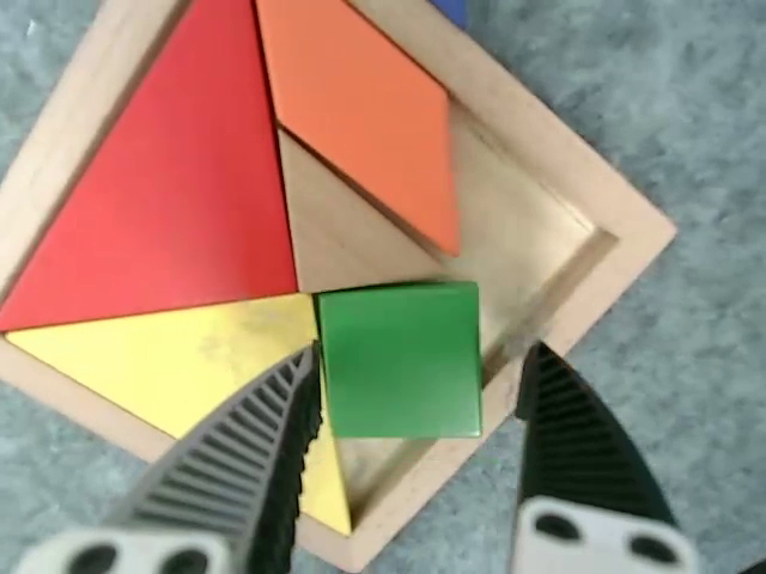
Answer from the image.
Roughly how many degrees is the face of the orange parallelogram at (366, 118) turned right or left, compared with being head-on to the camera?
5 deg right
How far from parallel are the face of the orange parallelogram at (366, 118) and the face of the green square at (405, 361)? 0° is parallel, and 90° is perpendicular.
8 deg
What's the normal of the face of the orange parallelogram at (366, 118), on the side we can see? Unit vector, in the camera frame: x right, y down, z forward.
(0.11, 0.37, -0.92)
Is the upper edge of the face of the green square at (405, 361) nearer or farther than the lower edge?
Nearer
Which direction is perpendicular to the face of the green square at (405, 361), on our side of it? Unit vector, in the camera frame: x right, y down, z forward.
(-0.02, 0.35, -0.94)
